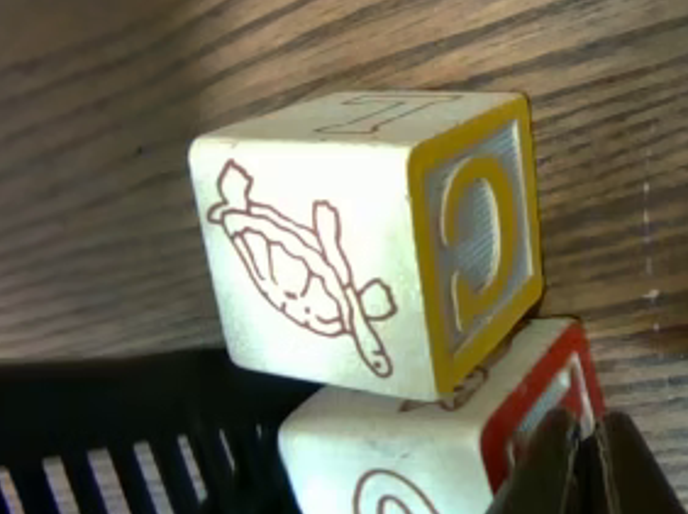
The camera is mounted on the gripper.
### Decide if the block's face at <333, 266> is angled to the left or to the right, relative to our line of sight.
Left.

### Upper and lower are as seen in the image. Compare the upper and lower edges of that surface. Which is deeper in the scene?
Lower.

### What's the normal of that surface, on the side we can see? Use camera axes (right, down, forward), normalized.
x=-0.58, y=0.37, z=-0.73

